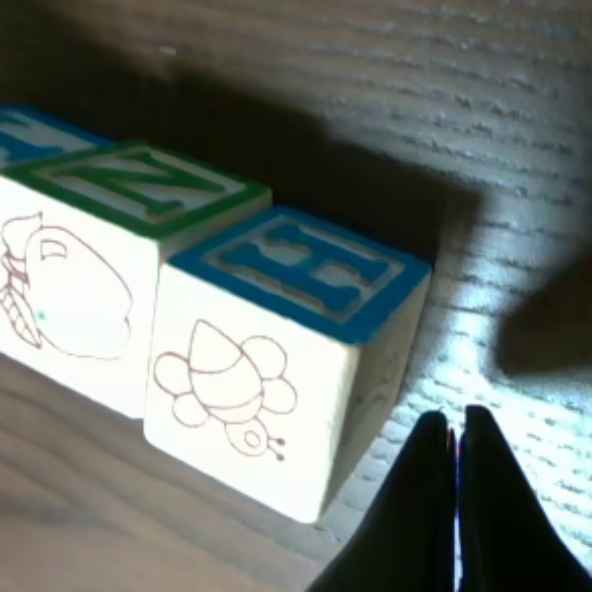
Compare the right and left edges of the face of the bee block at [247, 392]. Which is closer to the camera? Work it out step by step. Normal (right, down, forward): (-0.49, 0.35, -0.80)
Result: Right
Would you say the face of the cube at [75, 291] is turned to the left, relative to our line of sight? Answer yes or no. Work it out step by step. Normal (right, down, forward): (-0.50, 0.35, -0.80)
Result: Yes
